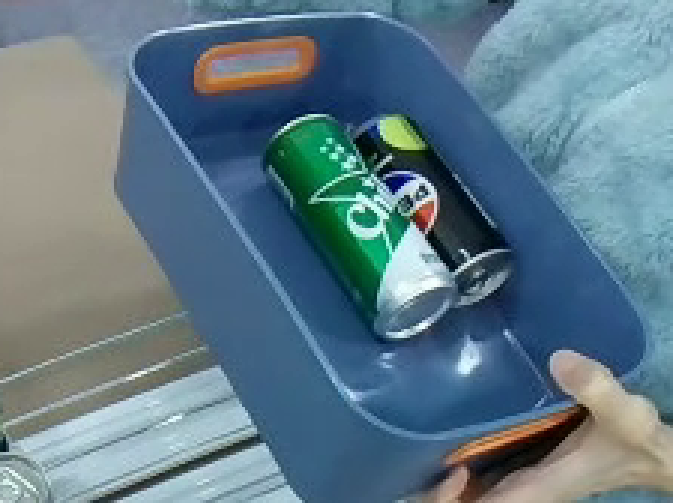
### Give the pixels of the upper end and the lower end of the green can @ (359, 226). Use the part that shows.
(288, 124) and (428, 329)

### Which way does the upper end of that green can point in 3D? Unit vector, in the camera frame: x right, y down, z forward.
x=-0.49, y=-0.75, z=0.45

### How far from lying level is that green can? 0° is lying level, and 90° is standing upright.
5 degrees.

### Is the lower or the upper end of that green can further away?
Upper.

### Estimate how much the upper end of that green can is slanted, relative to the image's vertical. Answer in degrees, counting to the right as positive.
-34

